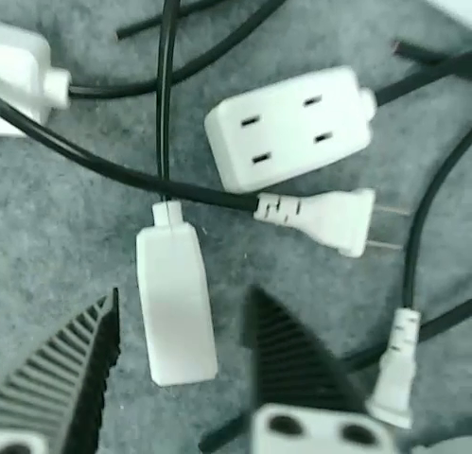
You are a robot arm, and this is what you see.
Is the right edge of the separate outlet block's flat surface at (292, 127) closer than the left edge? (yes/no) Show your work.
Normal (right, down, forward): (0.22, 0.10, -0.97)
Result: no

